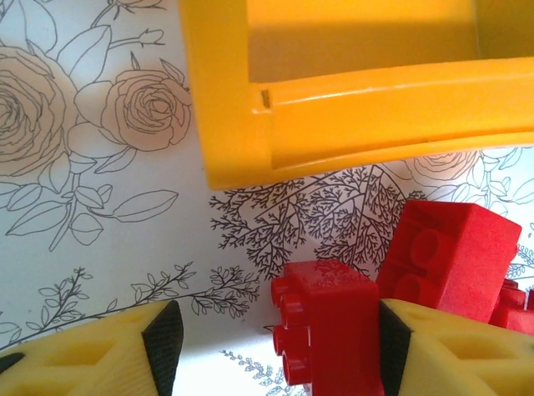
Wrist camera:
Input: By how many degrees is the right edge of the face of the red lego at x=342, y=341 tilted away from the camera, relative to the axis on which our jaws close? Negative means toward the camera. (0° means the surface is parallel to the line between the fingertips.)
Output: 2
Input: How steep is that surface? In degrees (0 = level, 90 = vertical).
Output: 10 degrees
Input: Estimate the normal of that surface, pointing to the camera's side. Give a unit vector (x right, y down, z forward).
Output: (0.02, 0.00, -1.00)
